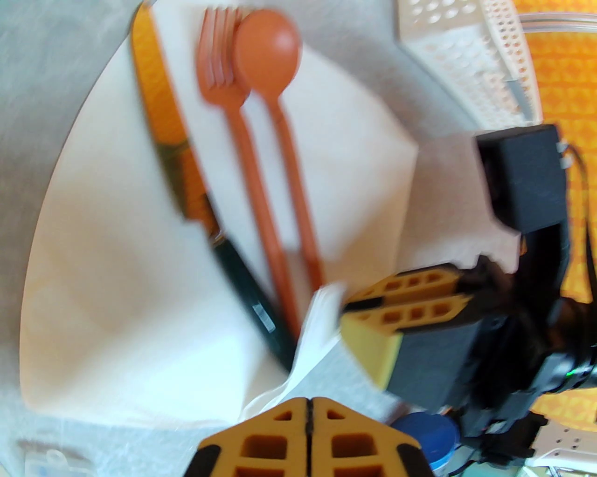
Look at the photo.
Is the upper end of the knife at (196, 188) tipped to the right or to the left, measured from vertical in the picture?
left
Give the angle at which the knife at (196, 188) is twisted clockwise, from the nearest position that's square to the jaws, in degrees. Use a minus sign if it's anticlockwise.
-23
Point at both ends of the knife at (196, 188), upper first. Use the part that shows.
(127, 9) and (291, 369)
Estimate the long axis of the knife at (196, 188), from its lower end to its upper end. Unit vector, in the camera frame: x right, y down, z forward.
[-0.37, -0.87, -0.32]
